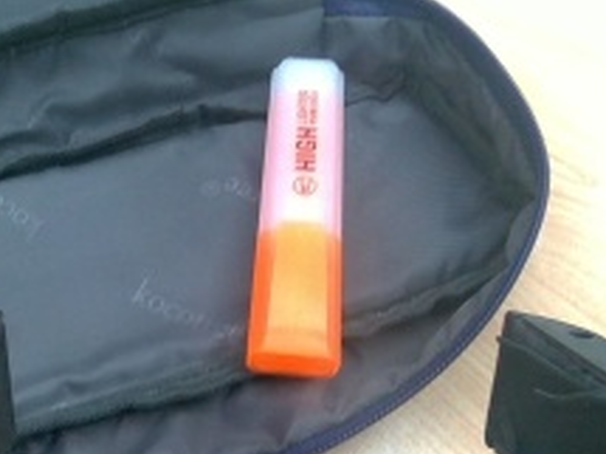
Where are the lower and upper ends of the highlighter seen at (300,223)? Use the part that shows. (290,376) and (310,60)
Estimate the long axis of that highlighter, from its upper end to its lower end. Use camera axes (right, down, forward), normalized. x=-0.04, y=0.78, z=-0.63
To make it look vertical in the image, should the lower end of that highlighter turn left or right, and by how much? turn it right by 4°
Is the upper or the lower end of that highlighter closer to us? the lower end
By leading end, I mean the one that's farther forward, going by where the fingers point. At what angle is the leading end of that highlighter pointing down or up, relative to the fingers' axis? up by 42°
